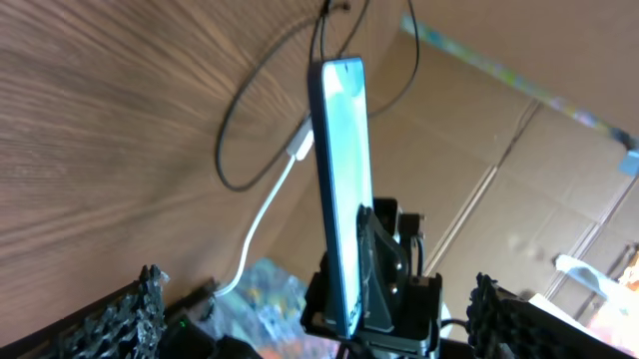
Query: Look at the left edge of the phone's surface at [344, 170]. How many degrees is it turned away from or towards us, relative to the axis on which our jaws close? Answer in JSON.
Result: {"direction": "towards", "degrees": 65}
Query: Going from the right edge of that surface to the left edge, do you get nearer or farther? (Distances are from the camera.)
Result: nearer
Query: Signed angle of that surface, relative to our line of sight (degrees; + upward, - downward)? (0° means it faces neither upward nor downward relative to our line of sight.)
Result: -4
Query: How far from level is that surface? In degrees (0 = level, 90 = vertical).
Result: 32°
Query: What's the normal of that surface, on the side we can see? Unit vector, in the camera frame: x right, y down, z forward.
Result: [0.91, 0.04, -0.42]
